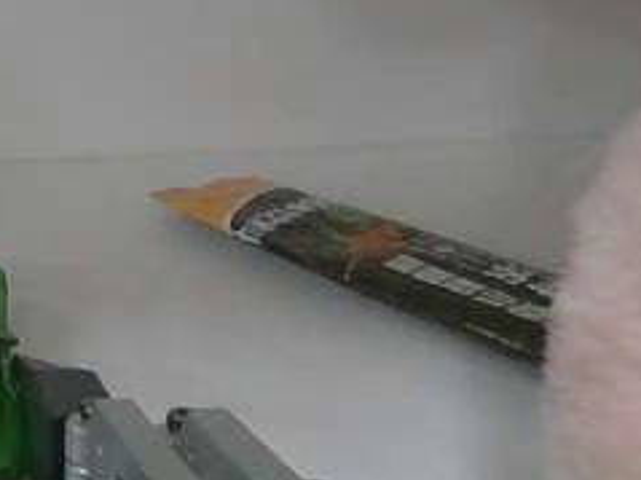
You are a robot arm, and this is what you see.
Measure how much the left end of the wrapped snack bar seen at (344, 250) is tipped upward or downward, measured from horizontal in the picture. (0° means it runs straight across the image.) 21 deg up
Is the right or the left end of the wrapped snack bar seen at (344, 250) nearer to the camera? Right
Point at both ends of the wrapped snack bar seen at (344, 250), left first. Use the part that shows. (159, 181) and (557, 330)
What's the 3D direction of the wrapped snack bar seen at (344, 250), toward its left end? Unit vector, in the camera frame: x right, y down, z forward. (-0.79, -0.31, 0.52)
